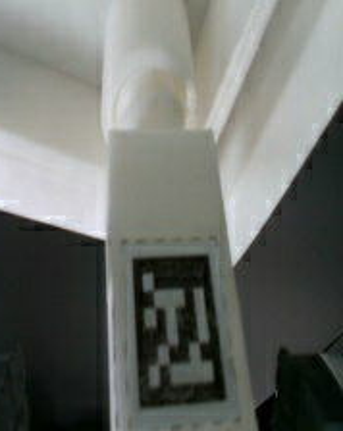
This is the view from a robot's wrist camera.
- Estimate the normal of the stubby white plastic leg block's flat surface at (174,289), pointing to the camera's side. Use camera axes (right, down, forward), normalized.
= [0.20, -0.45, -0.87]
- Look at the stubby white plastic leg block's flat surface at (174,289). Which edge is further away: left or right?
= Right.
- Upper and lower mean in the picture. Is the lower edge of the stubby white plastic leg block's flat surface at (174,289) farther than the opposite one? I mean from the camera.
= No.
